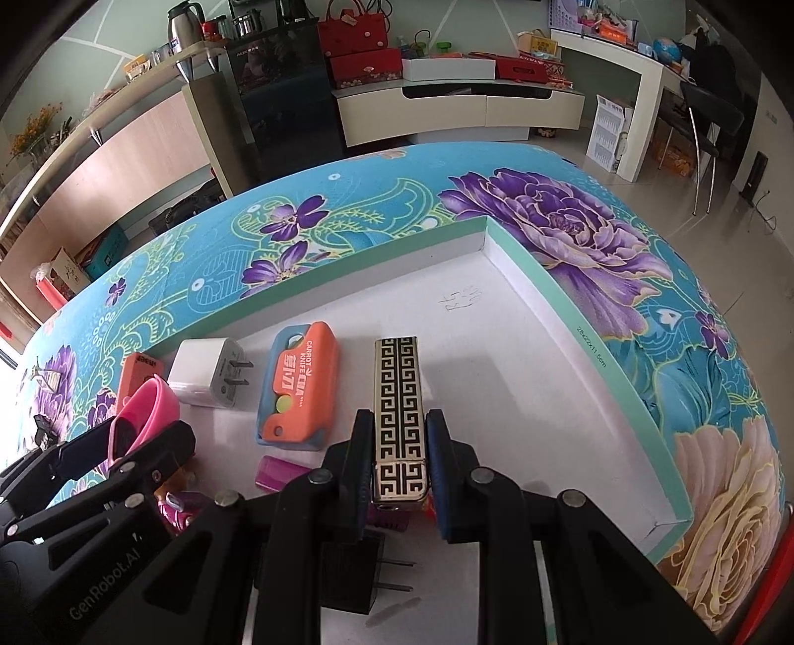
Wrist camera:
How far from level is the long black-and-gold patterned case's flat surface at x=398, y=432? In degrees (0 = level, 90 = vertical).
10 degrees

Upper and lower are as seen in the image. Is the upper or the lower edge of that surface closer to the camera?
the lower edge

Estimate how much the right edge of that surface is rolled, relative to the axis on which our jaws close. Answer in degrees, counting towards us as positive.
4

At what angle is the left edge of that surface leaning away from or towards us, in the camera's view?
away from us by 4 degrees

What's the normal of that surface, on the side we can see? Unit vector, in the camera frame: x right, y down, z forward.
x=-0.06, y=-0.70, z=-0.71

